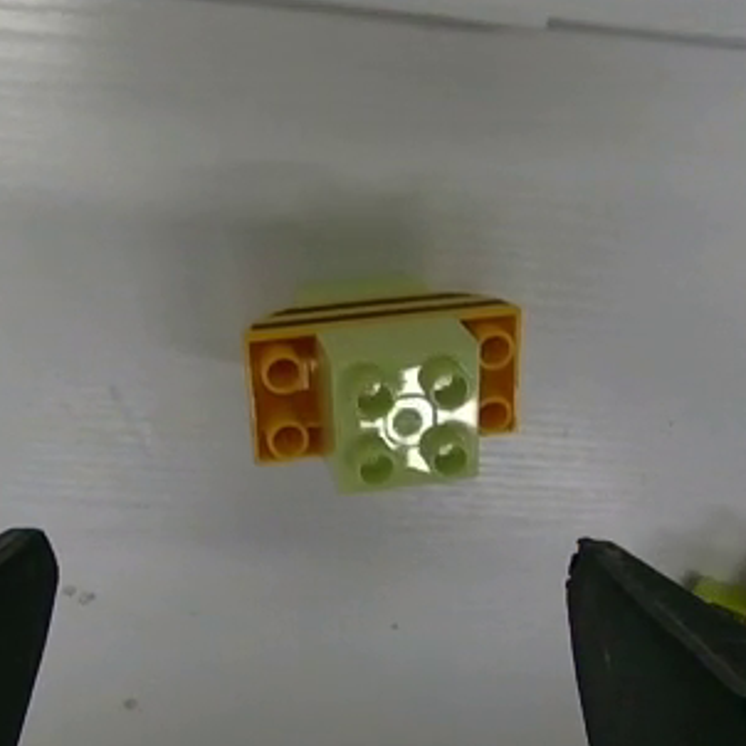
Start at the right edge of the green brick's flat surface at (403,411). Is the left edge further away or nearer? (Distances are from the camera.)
nearer
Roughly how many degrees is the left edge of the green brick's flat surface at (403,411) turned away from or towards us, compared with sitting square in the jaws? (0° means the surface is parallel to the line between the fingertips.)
towards us by 10°
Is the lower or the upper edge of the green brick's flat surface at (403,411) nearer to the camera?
the upper edge
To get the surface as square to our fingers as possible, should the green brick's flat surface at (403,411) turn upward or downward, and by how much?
turn it downward by 35°
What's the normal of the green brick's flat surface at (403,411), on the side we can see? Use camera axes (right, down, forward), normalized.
x=0.19, y=0.20, z=-0.96
